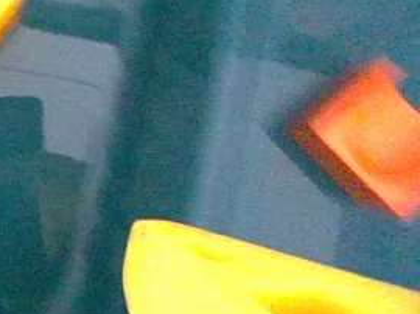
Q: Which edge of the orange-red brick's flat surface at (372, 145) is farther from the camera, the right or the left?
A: right
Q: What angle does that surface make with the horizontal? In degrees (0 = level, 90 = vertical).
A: 2°
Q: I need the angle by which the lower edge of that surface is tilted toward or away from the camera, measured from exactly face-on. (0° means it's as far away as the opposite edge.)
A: 2° away
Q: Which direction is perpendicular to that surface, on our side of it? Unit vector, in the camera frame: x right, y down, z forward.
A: (0.29, 0.07, -0.96)
